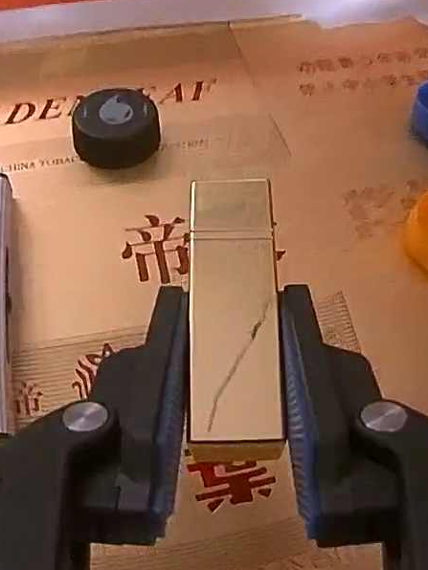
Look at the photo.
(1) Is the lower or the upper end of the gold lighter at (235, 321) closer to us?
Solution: lower
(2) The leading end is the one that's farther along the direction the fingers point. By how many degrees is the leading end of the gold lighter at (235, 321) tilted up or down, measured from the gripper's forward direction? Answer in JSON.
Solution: {"direction": "up", "degrees": 34}
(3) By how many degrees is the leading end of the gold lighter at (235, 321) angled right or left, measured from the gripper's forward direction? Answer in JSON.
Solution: {"direction": "left", "degrees": 2}
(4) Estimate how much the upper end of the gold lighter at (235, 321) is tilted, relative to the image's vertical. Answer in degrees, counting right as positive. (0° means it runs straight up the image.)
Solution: -2
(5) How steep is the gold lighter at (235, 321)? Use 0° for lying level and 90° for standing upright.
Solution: 1 deg
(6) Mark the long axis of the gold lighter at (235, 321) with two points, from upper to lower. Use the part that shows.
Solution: (230, 180) and (239, 461)
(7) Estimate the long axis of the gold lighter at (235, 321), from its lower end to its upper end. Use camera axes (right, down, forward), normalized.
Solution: [-0.01, -0.89, 0.46]
